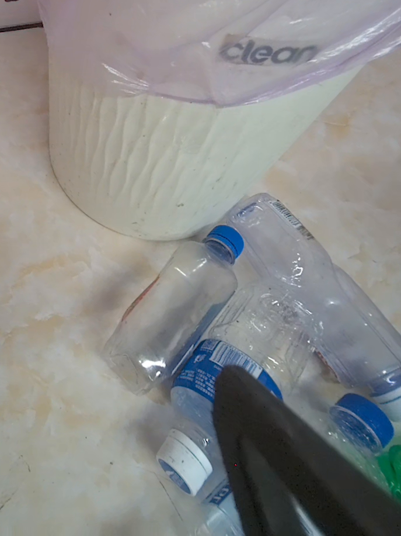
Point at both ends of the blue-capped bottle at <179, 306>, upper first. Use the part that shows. <236, 230> and <122, 381>
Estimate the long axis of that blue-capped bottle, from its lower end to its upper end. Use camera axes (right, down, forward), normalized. (0.50, -0.64, 0.59)
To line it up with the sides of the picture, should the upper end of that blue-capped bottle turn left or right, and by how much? turn it left by 37°
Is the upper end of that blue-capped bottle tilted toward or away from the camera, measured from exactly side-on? away
